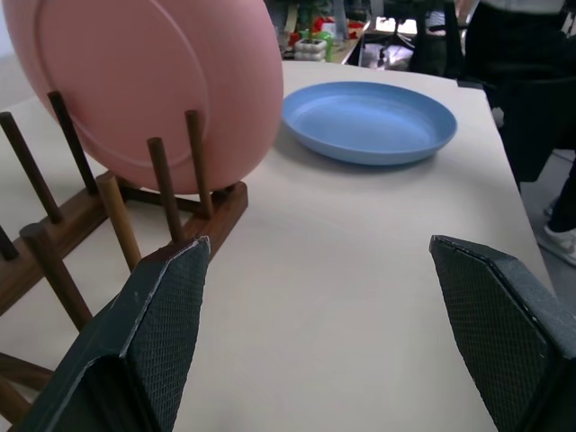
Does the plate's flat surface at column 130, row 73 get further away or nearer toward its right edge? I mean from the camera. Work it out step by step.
Normal (right, down, forward): [-0.30, 0.62, -0.73]
Result: nearer
